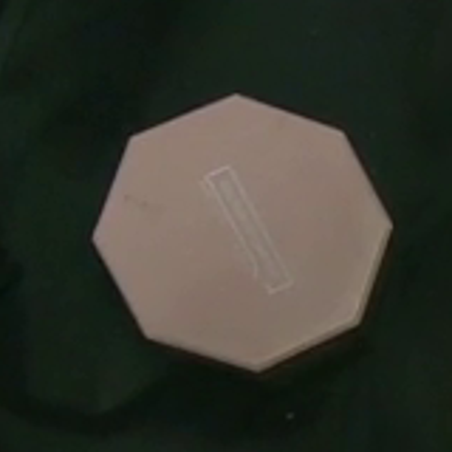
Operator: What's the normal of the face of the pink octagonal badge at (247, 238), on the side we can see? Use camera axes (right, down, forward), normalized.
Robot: (-0.19, -0.24, -0.95)
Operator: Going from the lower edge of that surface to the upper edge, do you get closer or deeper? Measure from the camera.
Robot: Deeper.
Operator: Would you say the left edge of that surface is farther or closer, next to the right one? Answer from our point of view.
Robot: Farther.
